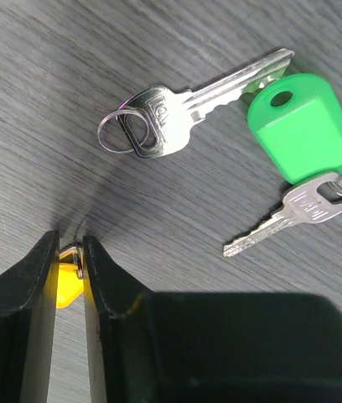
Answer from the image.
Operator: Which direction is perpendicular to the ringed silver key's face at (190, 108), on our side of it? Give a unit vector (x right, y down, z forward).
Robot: x=0.10, y=0.59, z=-0.80
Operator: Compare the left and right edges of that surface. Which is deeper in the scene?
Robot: The right edge.
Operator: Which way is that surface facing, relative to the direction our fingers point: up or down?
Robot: Up.
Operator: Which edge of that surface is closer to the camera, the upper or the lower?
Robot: The upper edge.
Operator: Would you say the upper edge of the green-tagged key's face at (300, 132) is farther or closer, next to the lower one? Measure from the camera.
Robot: Closer.
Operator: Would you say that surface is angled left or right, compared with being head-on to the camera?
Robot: Right.
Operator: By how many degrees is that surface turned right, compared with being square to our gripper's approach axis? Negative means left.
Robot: -5
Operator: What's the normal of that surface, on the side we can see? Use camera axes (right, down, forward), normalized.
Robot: x=0.11, y=0.73, z=-0.67
